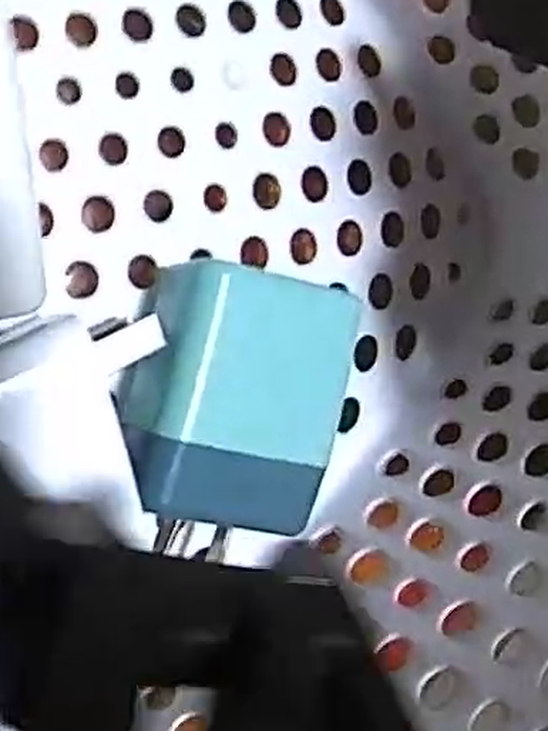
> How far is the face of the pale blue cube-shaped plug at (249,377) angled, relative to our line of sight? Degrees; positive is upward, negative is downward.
-3
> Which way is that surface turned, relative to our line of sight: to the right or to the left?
Right.
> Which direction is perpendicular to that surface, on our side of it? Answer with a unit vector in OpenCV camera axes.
[0.48, 0.03, -0.88]
